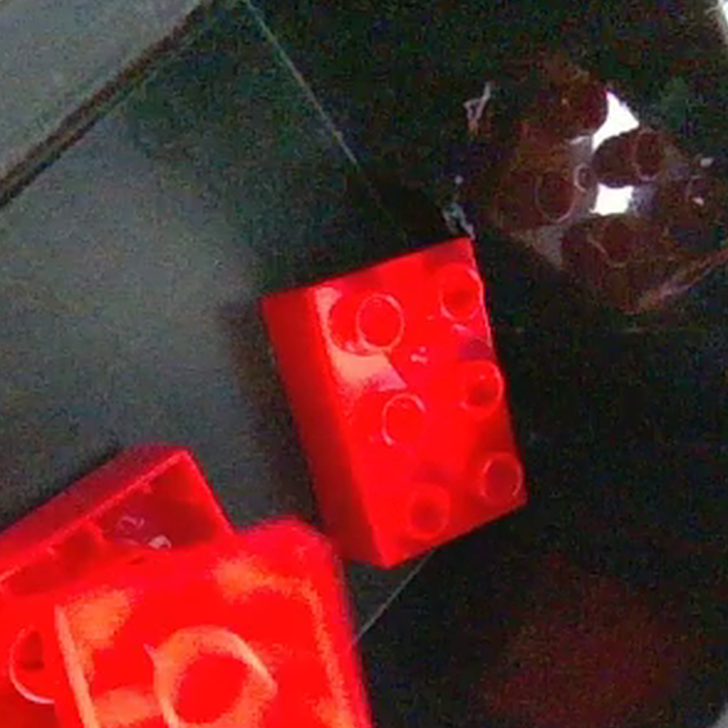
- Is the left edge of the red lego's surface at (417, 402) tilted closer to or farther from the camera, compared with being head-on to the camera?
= closer
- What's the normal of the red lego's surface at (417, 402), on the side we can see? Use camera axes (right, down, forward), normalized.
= x=0.46, y=0.00, z=-0.89
